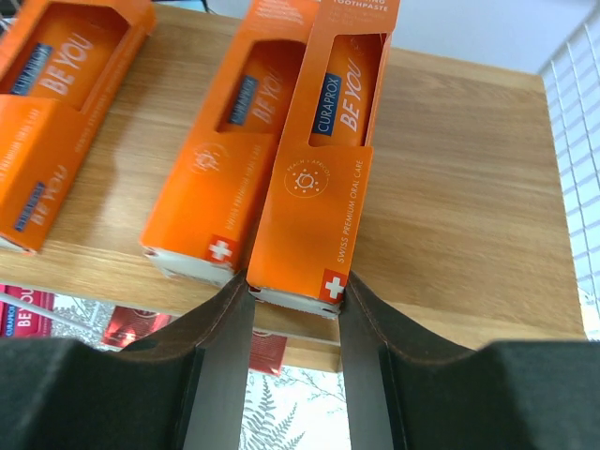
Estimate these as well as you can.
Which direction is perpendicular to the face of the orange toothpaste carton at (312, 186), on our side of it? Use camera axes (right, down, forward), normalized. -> x=0.00, y=-0.35, z=-0.94
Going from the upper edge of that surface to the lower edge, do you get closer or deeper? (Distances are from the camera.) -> Closer
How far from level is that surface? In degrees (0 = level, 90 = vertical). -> 6°
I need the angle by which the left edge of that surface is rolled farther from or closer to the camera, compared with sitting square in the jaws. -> Closer to the camera by 1°
